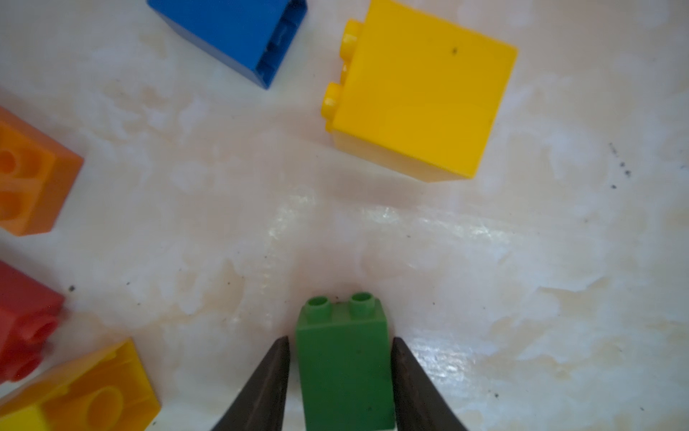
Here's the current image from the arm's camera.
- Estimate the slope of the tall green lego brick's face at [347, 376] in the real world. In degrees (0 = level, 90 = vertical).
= 3°
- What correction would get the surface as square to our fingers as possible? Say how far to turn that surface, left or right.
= turn it 1° left
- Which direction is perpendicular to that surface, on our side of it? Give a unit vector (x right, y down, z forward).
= x=0.04, y=0.06, z=-1.00
